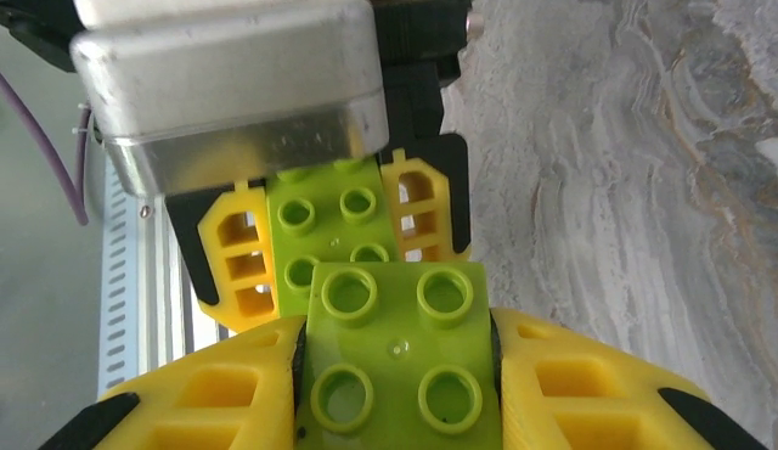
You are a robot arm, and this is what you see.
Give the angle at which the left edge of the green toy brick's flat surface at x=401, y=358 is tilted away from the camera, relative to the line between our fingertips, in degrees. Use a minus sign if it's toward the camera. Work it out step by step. Normal (right, down, forward): [-0.08, -0.38, -0.92]
Line between the fingertips: [1.00, -0.02, -0.01]
Result: 4
